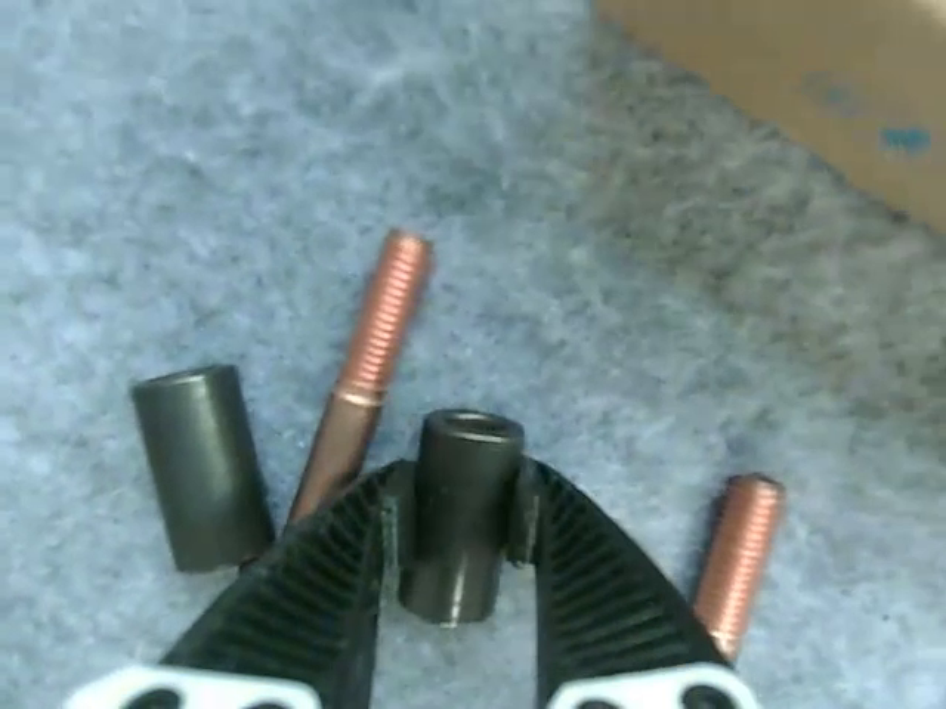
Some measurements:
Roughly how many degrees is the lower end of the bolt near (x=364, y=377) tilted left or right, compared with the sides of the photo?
Left by 20 degrees.

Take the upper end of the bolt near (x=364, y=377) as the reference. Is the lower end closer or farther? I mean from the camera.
Farther.

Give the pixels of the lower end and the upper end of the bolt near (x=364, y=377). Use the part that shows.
(x=309, y=527) and (x=415, y=234)

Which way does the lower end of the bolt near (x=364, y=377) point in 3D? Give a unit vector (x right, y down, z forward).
(-0.35, 0.93, 0.11)

